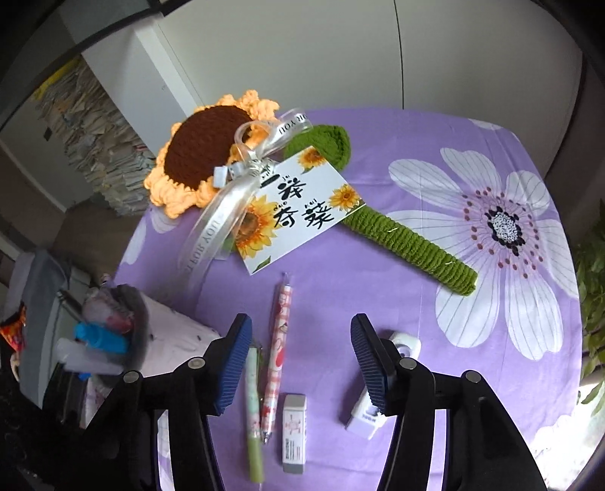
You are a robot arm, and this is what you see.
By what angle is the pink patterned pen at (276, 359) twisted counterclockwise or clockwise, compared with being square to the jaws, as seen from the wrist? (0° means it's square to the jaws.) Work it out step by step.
Ends: upper (288, 274); lower (265, 443)
Axis, lower to upper (right, down, forward): x=0.11, y=-0.86, z=0.51
Fingers: x=-0.01, y=-0.20, z=0.98
Result: clockwise by 8°
